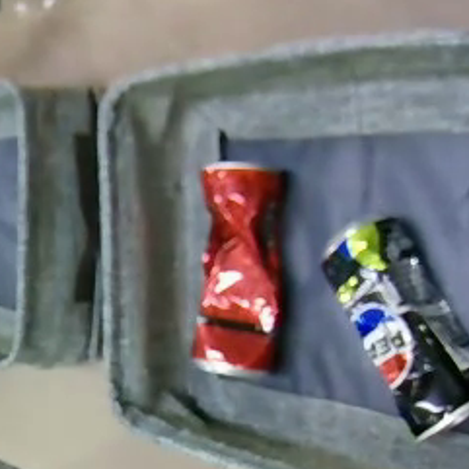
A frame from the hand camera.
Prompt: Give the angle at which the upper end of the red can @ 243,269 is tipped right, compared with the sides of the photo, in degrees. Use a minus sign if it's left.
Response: 3

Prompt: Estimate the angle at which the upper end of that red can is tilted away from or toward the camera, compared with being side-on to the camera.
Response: Toward by 4 deg

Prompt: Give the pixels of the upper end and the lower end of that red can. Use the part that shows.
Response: 246,164 and 235,375

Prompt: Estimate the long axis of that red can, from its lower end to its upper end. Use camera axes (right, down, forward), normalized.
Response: [0.06, -1.00, -0.01]

